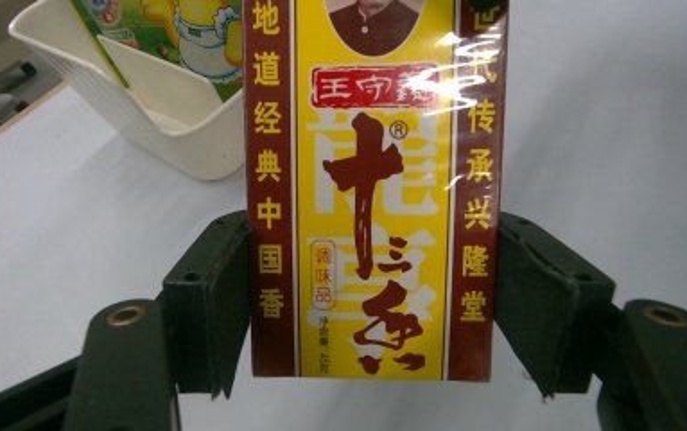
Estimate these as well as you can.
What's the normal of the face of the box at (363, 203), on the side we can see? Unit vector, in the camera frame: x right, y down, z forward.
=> (-0.04, 0.12, -0.99)
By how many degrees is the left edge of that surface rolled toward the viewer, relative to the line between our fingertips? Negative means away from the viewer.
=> -4
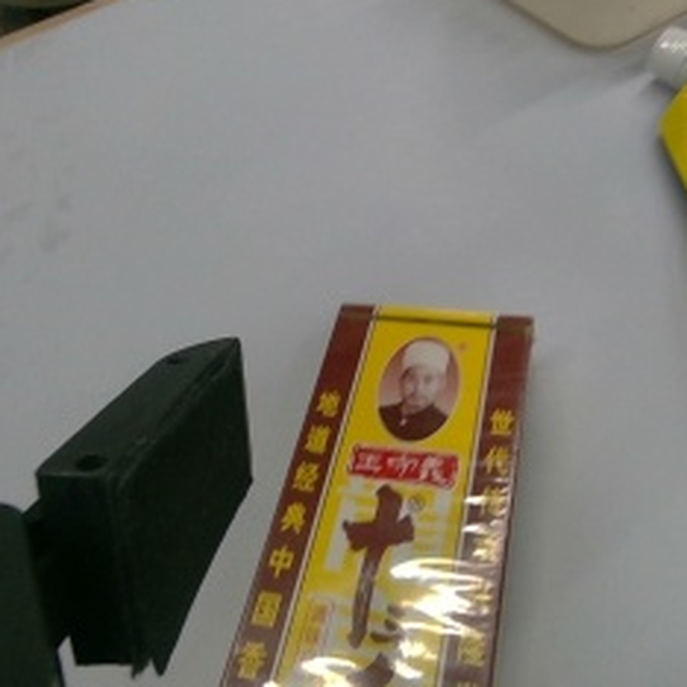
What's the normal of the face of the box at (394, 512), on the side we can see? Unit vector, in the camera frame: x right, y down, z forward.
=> (-0.20, -0.56, -0.80)
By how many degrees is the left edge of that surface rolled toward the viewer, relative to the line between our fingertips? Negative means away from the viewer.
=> -6
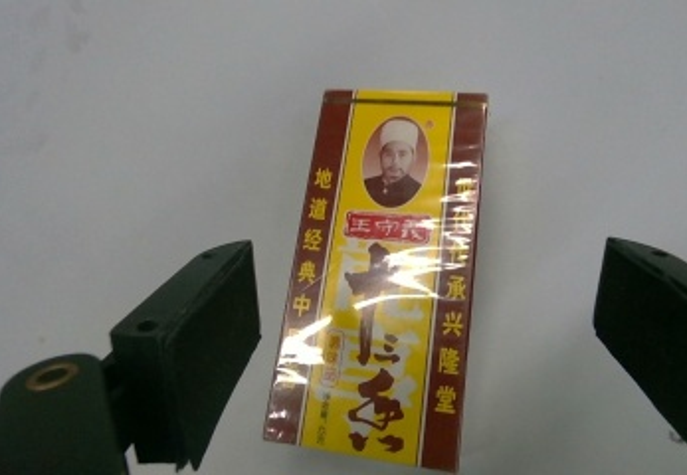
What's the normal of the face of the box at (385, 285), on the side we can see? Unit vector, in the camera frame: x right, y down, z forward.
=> (-0.22, -0.25, -0.94)
